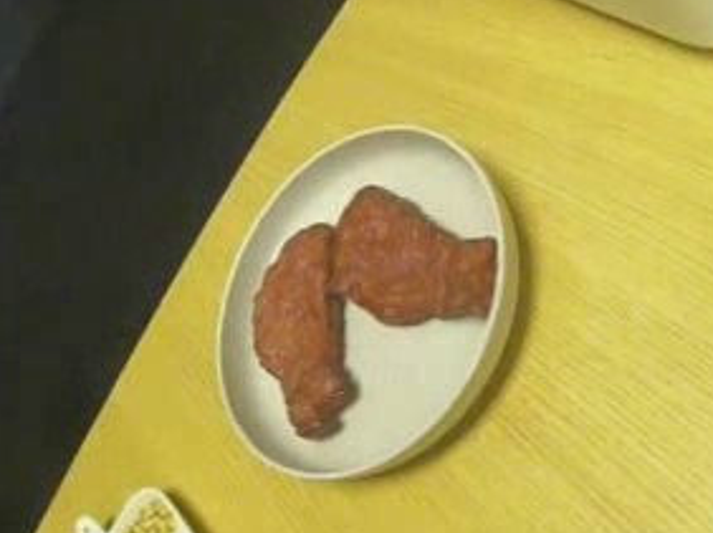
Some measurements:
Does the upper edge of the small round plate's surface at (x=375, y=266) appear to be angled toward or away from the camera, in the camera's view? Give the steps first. Normal (right, down, forward): [-0.66, -0.30, -0.69]
Result: away
